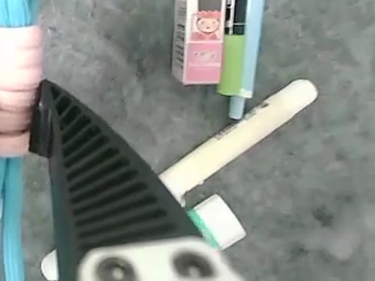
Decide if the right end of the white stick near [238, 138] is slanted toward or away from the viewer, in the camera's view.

Away

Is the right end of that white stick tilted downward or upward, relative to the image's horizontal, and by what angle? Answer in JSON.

{"direction": "up", "degrees": 35}

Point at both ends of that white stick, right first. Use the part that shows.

[313, 85] and [167, 188]

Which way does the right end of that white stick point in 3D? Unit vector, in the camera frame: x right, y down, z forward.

x=0.80, y=-0.59, z=0.11

